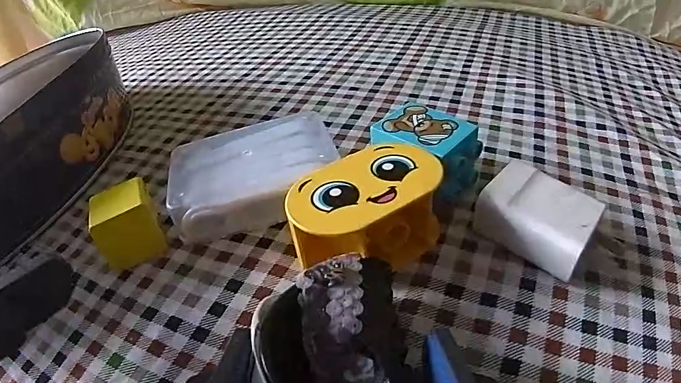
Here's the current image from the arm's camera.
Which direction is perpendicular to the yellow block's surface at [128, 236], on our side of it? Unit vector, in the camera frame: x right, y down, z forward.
(0.44, 0.49, -0.75)

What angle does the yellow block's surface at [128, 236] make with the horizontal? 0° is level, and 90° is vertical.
87 degrees

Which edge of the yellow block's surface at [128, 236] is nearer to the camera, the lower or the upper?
upper

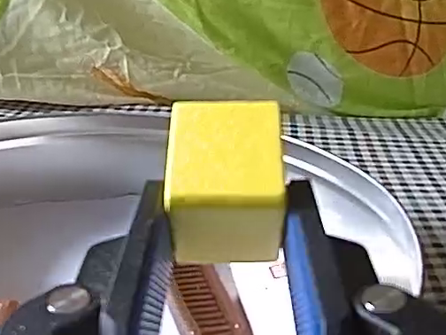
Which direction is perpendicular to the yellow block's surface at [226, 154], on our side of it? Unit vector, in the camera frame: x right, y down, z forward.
(-0.04, -0.56, -0.83)

